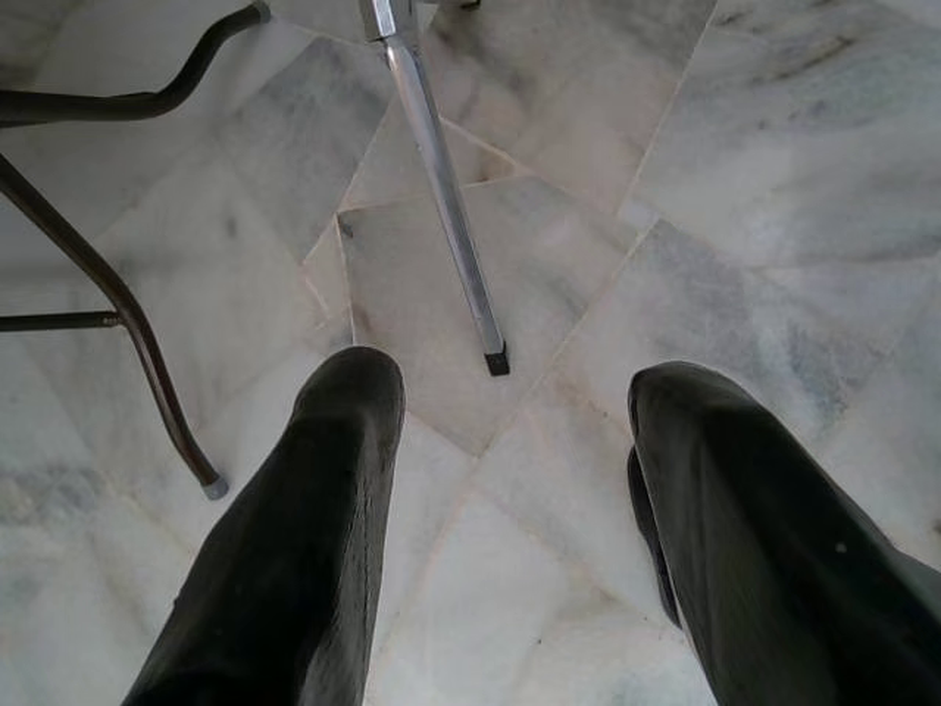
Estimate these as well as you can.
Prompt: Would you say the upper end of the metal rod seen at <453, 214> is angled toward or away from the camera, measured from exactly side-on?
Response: Toward the camera

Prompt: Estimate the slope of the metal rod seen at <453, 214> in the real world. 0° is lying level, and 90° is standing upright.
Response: 62°

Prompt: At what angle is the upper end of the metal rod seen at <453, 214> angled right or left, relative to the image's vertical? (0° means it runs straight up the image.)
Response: 17° left

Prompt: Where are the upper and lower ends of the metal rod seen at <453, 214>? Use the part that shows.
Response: <396, 33> and <504, 374>

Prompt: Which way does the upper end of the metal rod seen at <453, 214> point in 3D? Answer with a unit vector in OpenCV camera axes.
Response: x=-0.22, y=-0.58, z=-0.79

